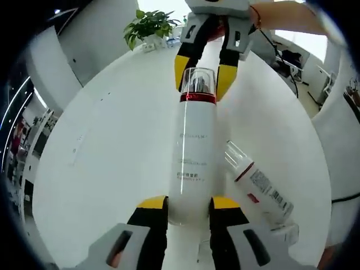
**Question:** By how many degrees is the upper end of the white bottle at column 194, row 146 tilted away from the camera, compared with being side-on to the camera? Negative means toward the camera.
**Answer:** 15

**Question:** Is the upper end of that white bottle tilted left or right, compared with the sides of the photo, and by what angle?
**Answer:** Right by 3°.

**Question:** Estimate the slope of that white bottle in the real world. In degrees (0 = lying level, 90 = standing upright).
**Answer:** 20°.

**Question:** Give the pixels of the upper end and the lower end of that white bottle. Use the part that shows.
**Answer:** column 197, row 67 and column 188, row 225

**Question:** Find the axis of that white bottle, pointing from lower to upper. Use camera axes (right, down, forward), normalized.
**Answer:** x=0.08, y=-0.96, z=0.25

